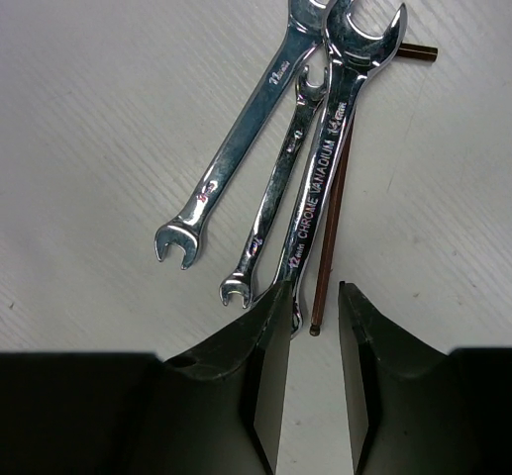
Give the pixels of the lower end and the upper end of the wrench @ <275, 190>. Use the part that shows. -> <231, 307> and <321, 68>
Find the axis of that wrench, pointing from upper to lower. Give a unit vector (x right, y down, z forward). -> [-0.33, 0.89, 0.32]
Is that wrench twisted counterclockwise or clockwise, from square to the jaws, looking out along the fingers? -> Clockwise.
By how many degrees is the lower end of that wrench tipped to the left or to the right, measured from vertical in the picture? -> To the left by 21°.
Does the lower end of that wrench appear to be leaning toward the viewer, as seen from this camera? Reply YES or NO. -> NO
